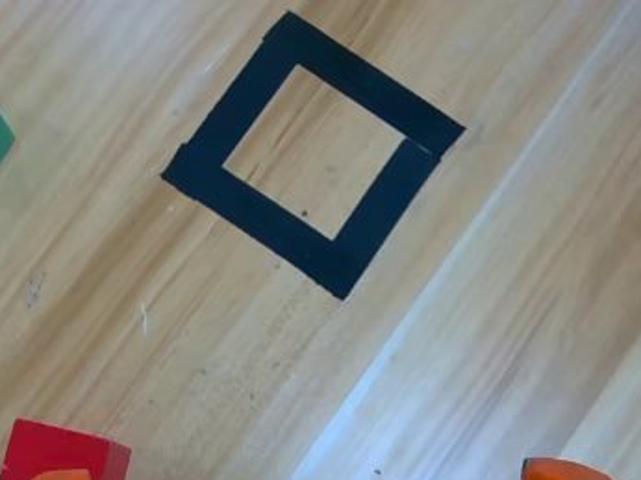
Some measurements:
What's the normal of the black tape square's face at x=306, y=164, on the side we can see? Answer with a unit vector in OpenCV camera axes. x=0.06, y=-0.37, z=-0.93
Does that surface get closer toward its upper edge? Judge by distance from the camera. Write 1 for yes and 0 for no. 0
